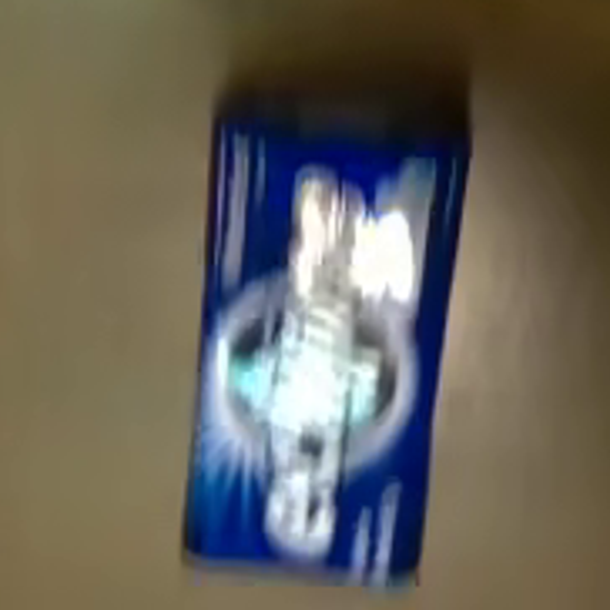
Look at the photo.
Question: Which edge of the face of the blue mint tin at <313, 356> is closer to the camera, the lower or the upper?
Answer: the upper edge

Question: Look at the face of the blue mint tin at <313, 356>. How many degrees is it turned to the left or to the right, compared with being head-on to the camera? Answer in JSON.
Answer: {"direction": "left", "degrees": 4}

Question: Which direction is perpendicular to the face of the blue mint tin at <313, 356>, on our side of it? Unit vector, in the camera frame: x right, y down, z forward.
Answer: x=-0.08, y=0.40, z=-0.91

